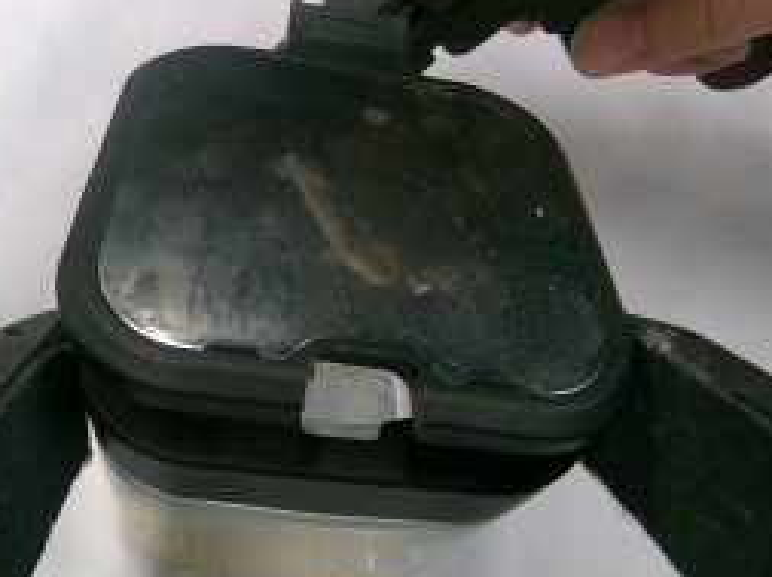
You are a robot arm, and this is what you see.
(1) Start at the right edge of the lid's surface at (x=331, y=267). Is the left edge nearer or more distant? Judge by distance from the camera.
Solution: nearer
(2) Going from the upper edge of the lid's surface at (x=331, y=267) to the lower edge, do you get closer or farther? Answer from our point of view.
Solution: closer
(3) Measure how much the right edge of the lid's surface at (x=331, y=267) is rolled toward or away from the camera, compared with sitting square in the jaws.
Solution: 7° away from the camera
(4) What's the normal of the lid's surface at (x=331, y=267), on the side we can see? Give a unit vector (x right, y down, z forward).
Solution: x=0.26, y=-0.57, z=-0.78
